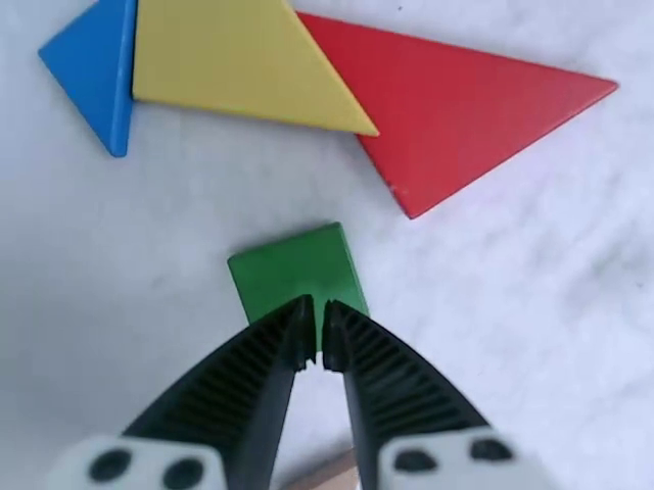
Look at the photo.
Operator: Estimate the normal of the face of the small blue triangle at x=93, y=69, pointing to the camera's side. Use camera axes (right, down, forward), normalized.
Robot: (-0.07, 0.19, -0.98)
